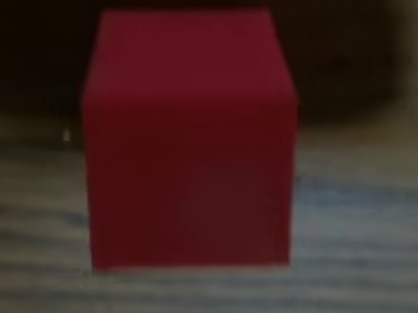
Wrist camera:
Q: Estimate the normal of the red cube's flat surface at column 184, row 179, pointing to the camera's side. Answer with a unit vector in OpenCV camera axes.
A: x=0.05, y=0.51, z=-0.86
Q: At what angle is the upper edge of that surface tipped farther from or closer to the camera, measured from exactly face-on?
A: closer by 32 deg
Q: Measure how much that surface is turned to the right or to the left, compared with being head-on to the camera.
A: right by 1 deg
